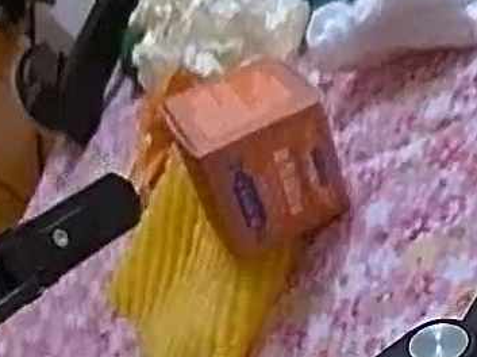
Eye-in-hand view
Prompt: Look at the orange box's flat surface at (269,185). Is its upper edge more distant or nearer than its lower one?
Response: Nearer.

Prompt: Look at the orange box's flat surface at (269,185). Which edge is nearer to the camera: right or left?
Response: Left.

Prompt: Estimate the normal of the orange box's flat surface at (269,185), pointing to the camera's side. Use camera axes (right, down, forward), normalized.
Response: [0.32, 0.40, -0.86]

